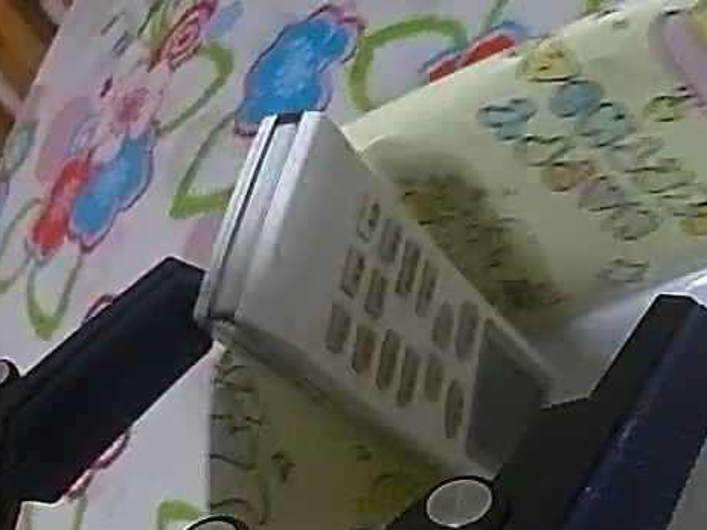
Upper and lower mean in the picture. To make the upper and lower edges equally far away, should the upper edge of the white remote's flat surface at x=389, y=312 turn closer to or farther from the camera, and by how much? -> 0 deg
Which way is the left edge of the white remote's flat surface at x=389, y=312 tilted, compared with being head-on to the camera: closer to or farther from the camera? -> closer
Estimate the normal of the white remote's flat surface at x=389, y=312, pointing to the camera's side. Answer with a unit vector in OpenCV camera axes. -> [0.77, -0.01, -0.64]
